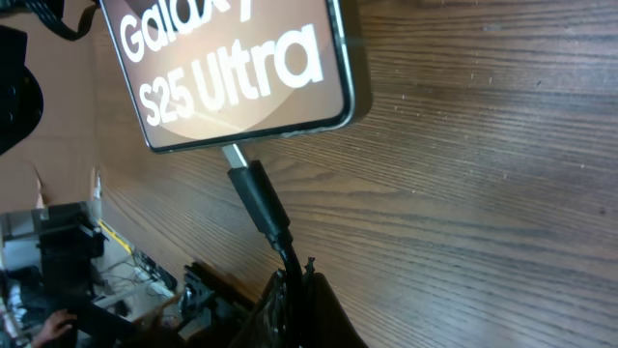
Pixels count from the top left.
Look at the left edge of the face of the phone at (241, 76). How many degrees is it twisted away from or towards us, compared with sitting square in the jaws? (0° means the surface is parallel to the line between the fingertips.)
Away by 35 degrees.

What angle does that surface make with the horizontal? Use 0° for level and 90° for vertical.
11 degrees.

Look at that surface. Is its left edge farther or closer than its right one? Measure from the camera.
Farther.

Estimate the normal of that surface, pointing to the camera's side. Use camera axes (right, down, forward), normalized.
(-0.57, 0.30, -0.76)

